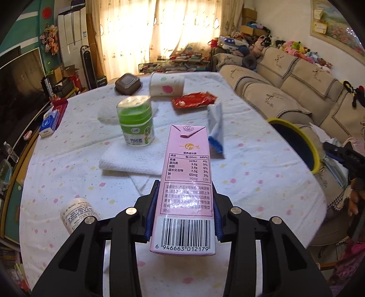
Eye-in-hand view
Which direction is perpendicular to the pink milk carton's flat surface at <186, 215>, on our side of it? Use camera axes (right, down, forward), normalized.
(0.02, -0.76, -0.65)
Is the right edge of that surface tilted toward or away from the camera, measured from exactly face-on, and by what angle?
away by 3°
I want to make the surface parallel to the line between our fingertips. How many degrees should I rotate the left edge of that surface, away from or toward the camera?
0°
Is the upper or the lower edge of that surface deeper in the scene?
upper
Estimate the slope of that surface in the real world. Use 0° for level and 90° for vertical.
8°
